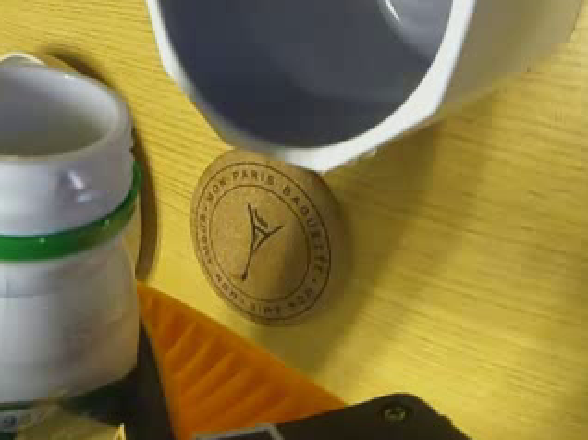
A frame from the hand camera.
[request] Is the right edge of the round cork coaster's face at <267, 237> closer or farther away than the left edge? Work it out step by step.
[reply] Normal (right, down, forward): [-0.62, 0.32, -0.72]
Result: closer
